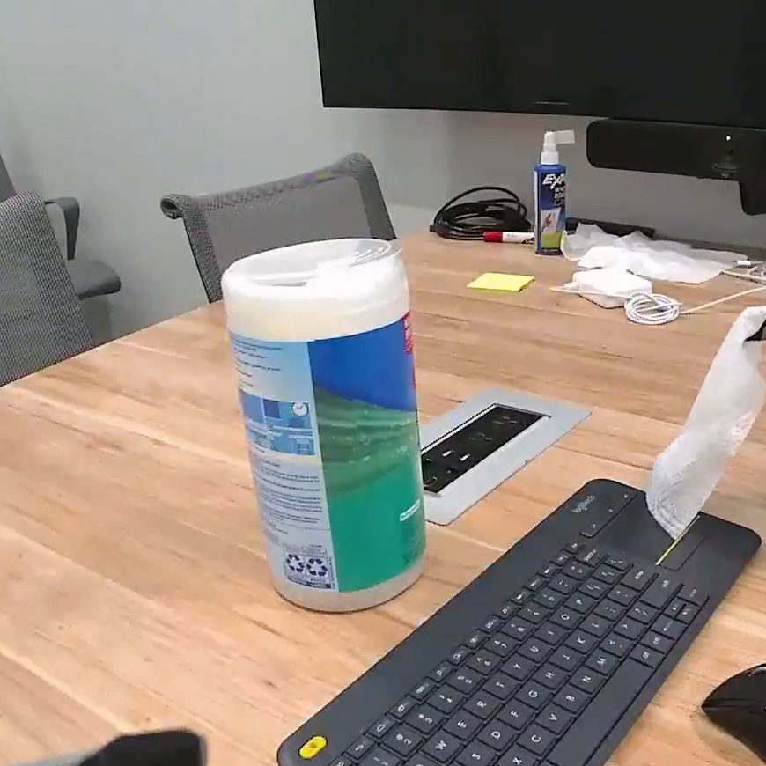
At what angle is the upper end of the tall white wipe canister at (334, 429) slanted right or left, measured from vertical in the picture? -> 6 degrees left
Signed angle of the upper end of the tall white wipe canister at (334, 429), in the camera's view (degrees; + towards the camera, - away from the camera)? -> 24
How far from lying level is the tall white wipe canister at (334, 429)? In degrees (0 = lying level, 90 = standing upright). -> 89 degrees
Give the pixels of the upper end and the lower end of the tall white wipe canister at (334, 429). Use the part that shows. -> (314, 241) and (355, 609)
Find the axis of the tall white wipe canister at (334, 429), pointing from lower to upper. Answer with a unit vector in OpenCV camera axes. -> [-0.07, -0.93, -0.35]
